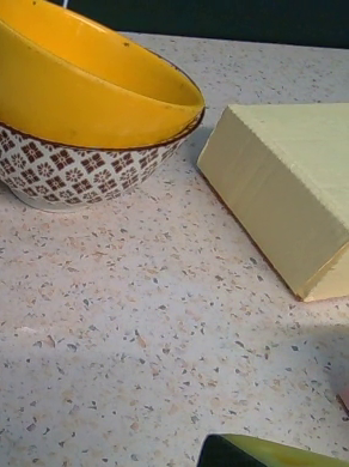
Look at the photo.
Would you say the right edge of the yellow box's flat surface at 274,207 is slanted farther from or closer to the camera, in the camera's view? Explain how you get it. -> Normal (right, down, forward): (-0.80, 0.06, -0.59)
Result: Closer
